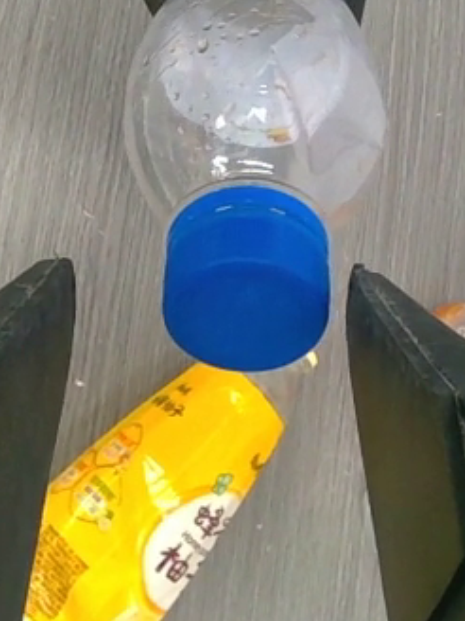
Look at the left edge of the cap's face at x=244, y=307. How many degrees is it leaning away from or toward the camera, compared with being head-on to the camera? toward by 4°
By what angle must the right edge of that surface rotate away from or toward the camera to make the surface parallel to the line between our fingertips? turn it toward the camera by 2°
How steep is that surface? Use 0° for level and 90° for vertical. 38°
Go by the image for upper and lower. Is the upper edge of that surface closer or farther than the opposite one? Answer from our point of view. closer
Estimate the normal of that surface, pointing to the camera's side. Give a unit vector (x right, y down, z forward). (0.04, 0.61, -0.79)
